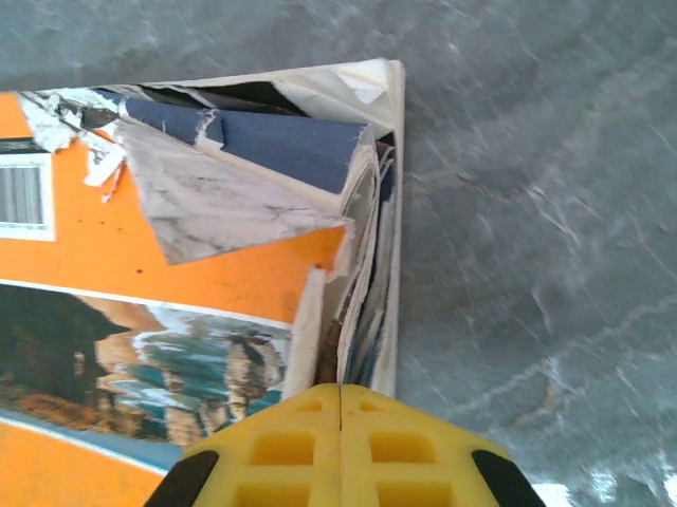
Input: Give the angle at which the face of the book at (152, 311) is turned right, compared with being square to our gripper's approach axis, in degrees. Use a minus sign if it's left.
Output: -18
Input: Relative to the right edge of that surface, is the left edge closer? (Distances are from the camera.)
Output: No.
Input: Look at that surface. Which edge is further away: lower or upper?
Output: The lower edge.
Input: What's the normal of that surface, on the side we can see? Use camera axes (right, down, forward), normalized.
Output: [-0.31, 0.13, -0.94]
